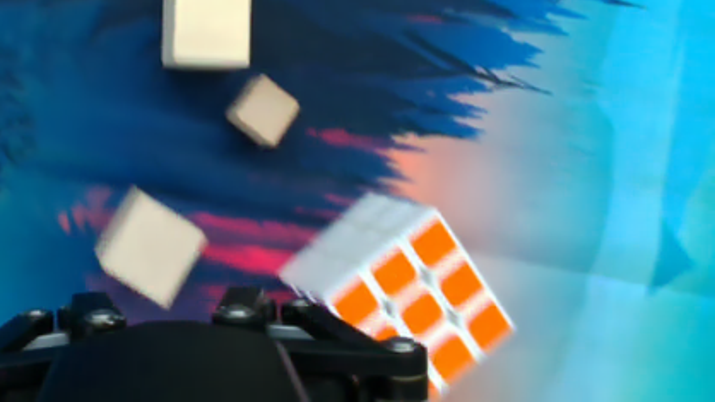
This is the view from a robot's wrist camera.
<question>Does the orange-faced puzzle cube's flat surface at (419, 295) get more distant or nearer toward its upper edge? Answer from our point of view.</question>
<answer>nearer</answer>
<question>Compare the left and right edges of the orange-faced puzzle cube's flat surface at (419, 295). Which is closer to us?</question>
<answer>left</answer>
